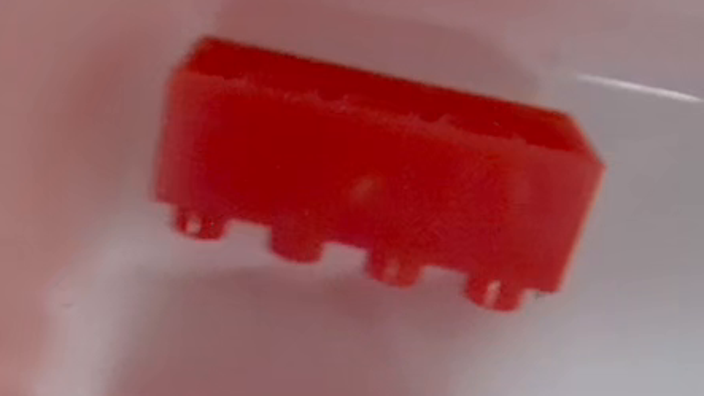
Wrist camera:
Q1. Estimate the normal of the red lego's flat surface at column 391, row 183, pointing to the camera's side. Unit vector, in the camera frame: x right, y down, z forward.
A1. (0.01, 0.08, -1.00)

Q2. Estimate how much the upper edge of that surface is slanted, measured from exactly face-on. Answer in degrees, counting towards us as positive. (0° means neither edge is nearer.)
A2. 4

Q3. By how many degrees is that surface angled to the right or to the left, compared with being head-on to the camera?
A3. 3 degrees right.

